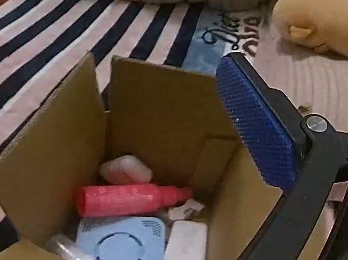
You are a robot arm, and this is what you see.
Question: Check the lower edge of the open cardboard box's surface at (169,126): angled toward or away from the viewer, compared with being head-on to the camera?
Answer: Away

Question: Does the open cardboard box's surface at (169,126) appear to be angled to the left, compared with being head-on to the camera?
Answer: Yes

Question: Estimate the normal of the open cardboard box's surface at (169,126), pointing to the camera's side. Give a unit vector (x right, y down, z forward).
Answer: x=-0.21, y=0.69, z=-0.70

